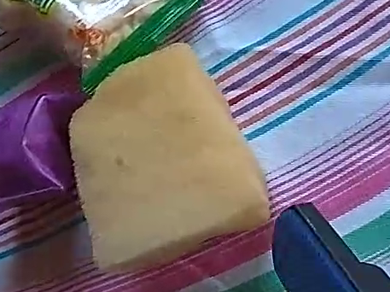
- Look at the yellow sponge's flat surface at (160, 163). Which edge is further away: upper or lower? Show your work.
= Normal (right, down, forward): [-0.42, -0.26, -0.87]
Result: Upper.
